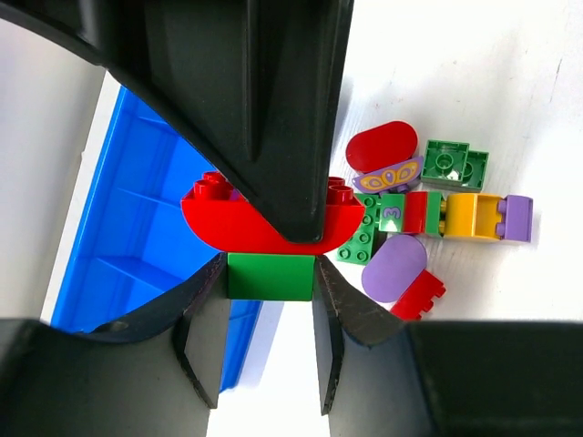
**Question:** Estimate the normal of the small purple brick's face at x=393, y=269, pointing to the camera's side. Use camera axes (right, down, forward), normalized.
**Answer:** [-0.38, -0.10, -0.92]

